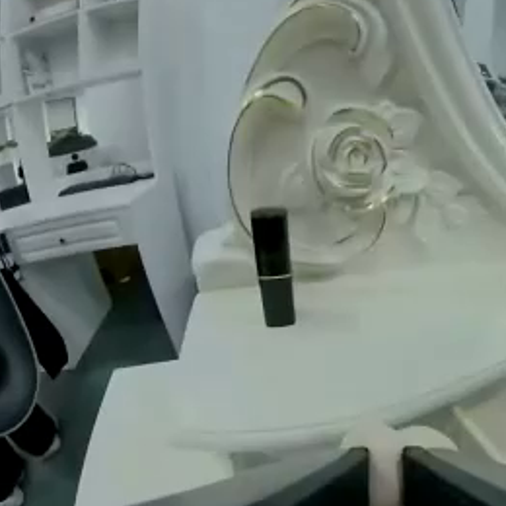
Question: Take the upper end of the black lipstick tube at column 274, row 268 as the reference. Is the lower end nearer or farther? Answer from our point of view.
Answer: farther

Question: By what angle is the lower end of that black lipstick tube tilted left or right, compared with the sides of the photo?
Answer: right by 7 degrees

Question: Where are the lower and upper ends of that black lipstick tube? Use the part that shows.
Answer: column 282, row 326 and column 267, row 207

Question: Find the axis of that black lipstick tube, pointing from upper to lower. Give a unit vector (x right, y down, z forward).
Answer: [0.13, 0.92, 0.37]

